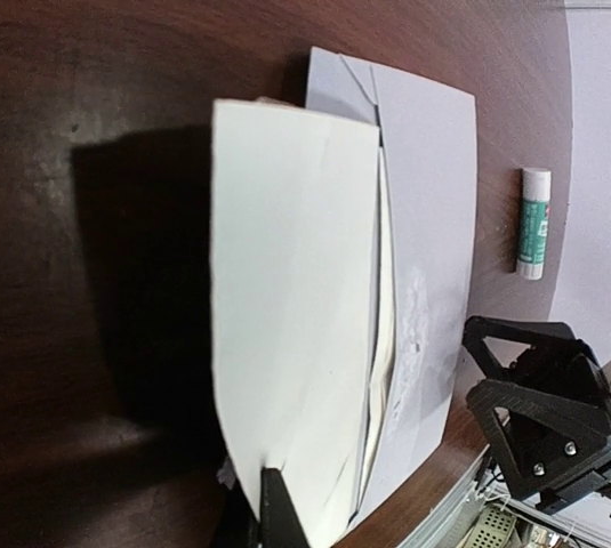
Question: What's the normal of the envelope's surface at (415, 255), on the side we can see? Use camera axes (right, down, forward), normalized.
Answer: [0.72, 0.19, -0.67]

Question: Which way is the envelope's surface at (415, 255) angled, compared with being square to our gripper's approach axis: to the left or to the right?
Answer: right

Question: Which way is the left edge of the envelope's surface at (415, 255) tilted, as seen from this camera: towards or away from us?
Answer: towards

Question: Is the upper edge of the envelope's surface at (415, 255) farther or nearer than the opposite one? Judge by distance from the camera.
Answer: nearer

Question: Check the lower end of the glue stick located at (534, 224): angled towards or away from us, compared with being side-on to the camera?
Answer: away

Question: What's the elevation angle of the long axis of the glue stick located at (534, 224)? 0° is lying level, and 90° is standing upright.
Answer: 1 degree

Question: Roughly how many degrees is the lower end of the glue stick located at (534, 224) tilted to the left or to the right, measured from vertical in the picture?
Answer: left by 4 degrees

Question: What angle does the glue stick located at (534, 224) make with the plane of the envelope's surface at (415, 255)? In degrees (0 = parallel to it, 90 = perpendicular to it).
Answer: 0 degrees

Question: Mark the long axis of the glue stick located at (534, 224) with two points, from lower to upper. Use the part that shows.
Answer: (528, 279) and (536, 168)

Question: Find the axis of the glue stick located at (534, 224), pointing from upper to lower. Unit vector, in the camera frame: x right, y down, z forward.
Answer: [0.08, 0.93, 0.35]

